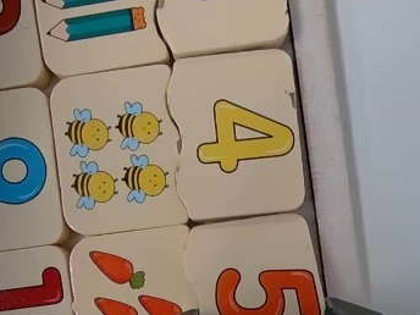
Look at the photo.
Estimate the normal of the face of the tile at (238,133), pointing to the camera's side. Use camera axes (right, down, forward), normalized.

(-0.08, -0.26, -0.96)

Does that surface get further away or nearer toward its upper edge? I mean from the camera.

further away

